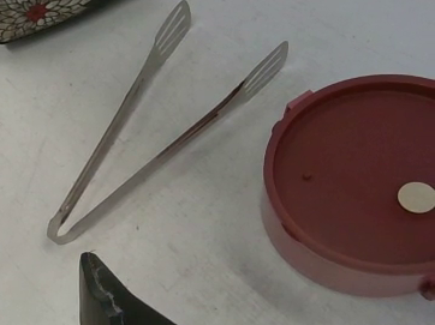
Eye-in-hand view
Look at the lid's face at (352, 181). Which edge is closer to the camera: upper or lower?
lower
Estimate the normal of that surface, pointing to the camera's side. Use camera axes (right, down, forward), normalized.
x=-0.08, y=-0.45, z=-0.89
